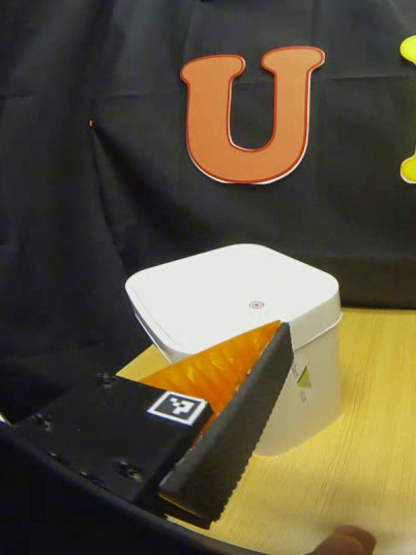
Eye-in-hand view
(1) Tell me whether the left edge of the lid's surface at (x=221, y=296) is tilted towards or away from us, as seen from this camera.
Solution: away
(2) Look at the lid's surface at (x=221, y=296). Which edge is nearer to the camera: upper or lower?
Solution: lower
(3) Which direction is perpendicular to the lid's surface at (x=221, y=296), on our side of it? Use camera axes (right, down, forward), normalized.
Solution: (-0.19, -0.86, -0.48)
